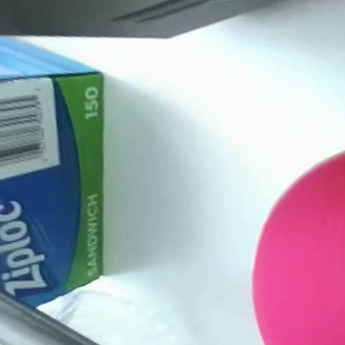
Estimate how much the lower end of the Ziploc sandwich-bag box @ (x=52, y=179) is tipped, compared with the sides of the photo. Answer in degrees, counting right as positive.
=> -2
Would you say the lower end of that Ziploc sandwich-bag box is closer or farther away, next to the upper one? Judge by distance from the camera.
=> farther away
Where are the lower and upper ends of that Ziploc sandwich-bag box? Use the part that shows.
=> (x=49, y=305) and (x=56, y=48)
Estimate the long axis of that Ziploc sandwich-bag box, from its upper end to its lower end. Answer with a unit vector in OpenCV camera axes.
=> (-0.13, 0.94, 0.31)
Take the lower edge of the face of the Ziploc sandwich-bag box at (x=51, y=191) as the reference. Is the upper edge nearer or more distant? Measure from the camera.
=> nearer
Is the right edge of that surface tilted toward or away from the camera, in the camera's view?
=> away from the camera
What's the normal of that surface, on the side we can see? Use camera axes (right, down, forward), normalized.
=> (0.76, 0.30, -0.58)
